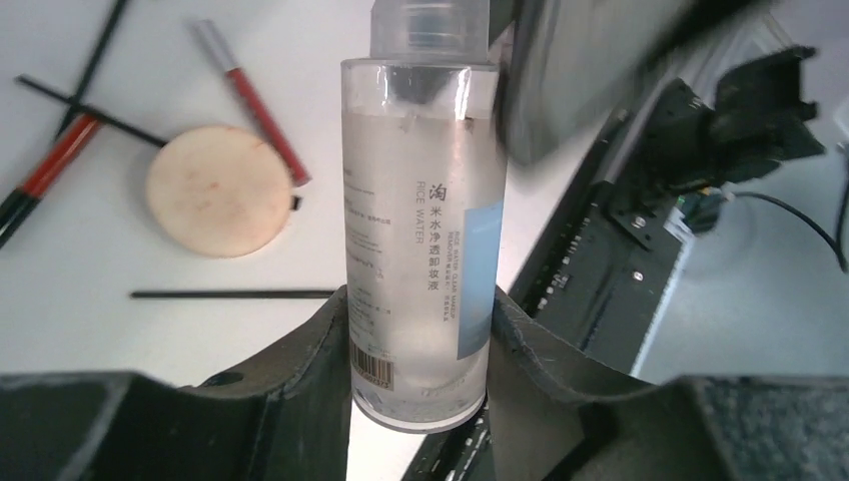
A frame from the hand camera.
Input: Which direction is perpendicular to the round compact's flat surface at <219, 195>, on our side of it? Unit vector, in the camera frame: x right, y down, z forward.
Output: x=0.39, y=0.07, z=-0.92
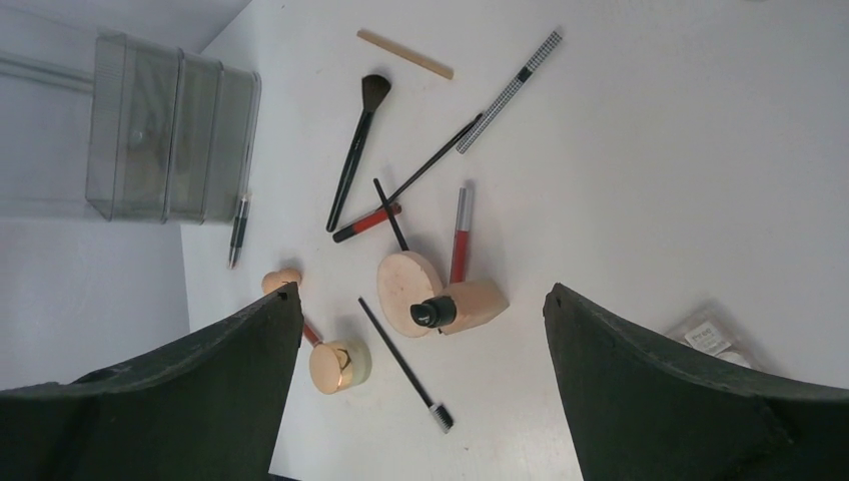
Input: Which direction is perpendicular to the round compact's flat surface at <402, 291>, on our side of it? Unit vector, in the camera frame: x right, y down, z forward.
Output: x=-0.69, y=0.18, z=-0.70
